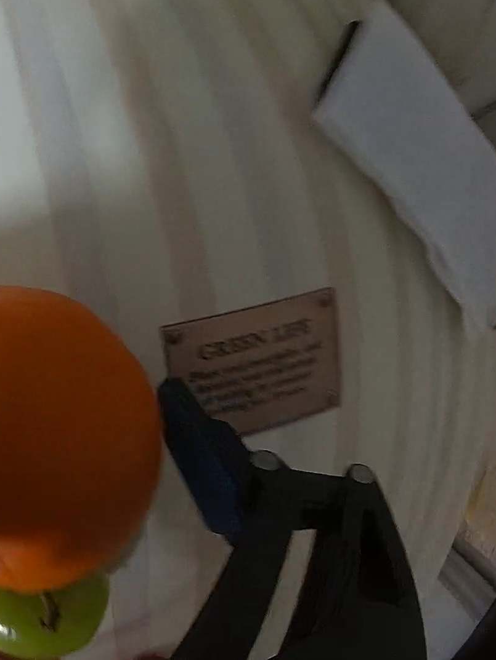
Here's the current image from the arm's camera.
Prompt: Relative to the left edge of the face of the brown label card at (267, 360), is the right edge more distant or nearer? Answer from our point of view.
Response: More distant

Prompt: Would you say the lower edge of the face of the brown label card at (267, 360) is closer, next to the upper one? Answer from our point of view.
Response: No

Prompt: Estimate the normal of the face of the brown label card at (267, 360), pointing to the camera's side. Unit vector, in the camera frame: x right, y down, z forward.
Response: (0.33, 0.10, -0.94)

